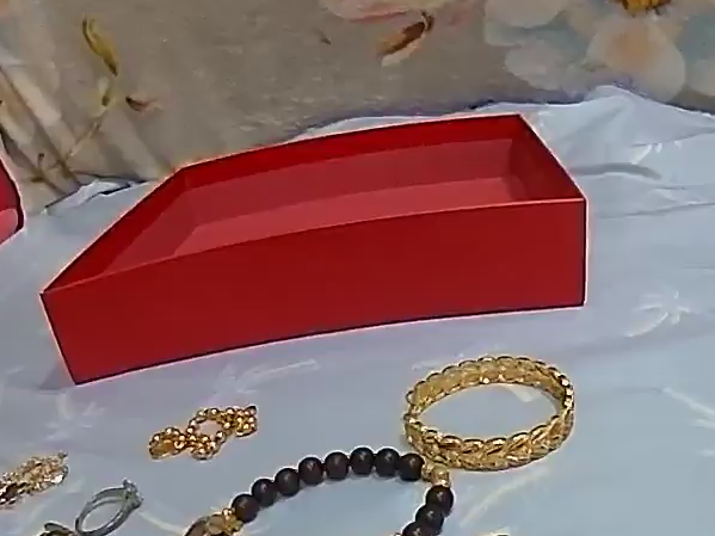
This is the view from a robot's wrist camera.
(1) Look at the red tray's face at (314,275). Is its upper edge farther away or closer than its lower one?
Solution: Closer
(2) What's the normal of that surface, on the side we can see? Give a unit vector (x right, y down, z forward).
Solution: x=-0.07, y=0.34, z=-0.94
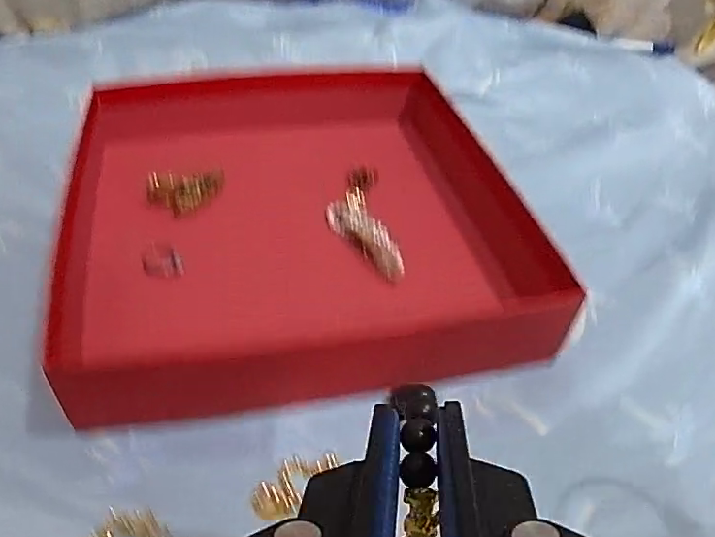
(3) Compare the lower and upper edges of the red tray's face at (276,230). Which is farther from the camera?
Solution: Upper
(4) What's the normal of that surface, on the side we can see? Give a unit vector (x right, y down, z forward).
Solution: x=0.10, y=-0.71, z=-0.70
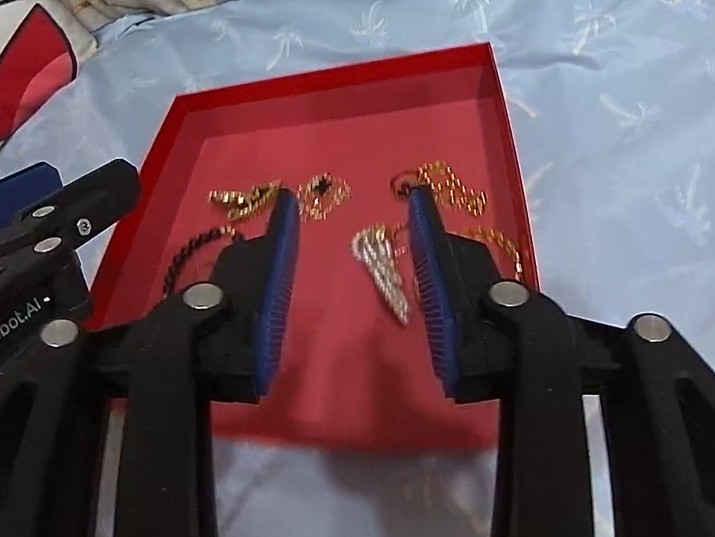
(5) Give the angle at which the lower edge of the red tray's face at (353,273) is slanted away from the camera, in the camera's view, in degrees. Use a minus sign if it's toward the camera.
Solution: -27
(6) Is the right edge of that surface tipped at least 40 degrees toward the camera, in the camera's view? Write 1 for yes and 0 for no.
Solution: 0
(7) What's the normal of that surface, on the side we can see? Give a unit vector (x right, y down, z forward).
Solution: x=-0.26, y=-0.45, z=-0.85
